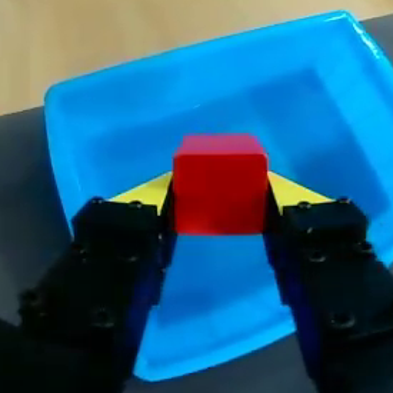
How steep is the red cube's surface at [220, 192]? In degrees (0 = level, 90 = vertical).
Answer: 35 degrees
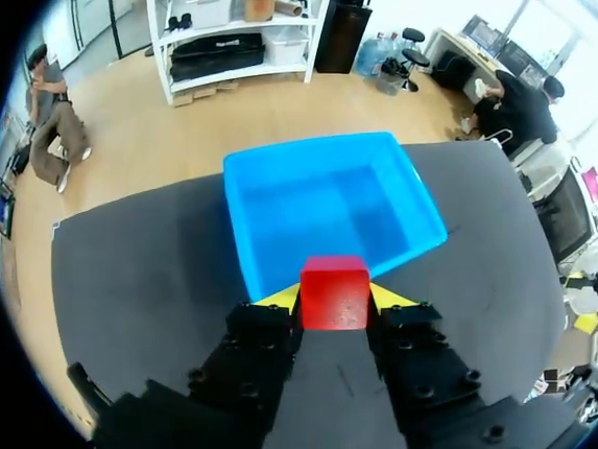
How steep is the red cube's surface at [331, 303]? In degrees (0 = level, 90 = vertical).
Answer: 22 degrees
